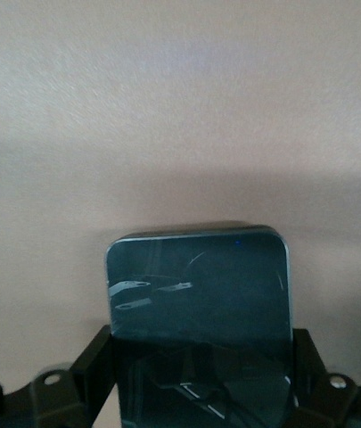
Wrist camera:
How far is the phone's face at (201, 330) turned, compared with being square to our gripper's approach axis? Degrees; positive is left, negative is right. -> 3
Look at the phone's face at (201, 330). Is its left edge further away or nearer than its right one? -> further away
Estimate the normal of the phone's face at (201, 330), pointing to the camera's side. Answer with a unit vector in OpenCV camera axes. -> [-0.20, 0.03, -0.98]
